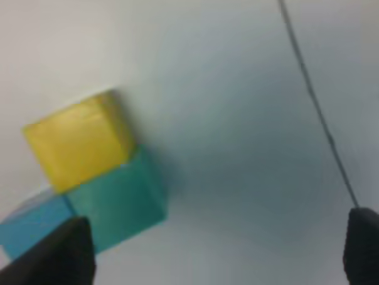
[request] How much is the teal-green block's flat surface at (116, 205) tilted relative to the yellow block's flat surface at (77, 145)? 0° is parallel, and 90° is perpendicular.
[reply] 3°
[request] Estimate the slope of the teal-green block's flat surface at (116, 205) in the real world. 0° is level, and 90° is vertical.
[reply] 3°
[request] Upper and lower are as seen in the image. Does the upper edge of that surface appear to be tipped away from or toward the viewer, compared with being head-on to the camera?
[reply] toward
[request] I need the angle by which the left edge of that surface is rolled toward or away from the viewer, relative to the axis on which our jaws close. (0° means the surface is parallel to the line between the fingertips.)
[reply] toward by 7°
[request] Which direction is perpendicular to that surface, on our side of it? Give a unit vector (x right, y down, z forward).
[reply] [0.09, 0.14, -0.99]
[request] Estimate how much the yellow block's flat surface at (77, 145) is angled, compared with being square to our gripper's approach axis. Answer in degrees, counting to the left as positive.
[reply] -5
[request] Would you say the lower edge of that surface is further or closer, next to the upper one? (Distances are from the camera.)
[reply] further
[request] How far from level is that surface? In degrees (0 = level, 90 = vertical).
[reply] 0°
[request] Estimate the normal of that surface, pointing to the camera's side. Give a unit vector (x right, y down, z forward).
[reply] [0.06, 0.18, -0.98]
